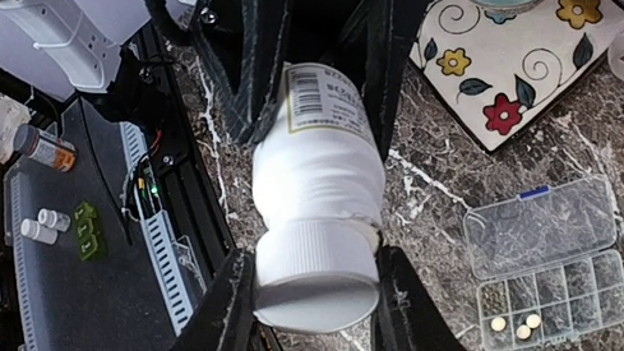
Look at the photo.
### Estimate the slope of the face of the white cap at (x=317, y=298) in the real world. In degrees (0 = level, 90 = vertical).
66°.

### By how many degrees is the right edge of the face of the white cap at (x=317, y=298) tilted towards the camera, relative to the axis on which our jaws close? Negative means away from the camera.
-4

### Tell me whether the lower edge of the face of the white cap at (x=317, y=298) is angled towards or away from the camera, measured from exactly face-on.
Away from the camera.

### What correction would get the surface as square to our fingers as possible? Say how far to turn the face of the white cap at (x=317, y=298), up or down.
Turn it 2° up.

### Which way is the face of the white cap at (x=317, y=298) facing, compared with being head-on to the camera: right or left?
Right.

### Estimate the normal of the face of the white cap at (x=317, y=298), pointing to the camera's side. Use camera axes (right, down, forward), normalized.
(0.07, 0.70, -0.71)

